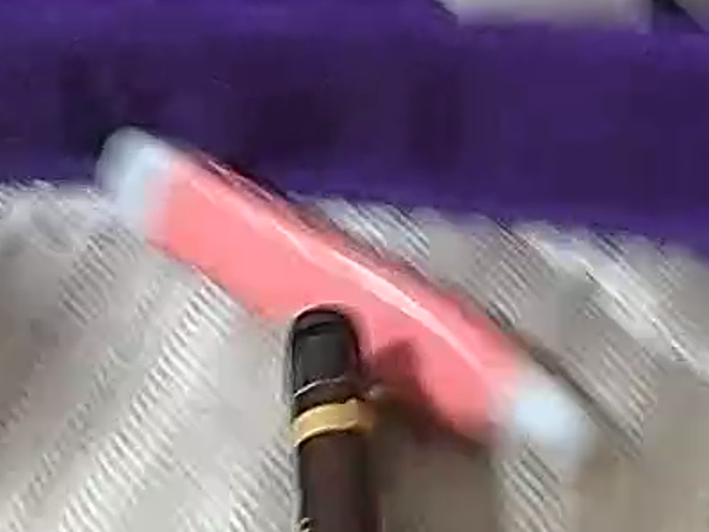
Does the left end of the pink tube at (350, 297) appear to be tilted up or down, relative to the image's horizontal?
Up.
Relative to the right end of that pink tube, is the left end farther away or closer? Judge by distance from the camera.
Farther away.
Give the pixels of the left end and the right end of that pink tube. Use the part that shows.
(105, 160) and (591, 443)
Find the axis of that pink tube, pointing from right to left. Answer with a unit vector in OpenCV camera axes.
(-0.78, -0.44, 0.45)
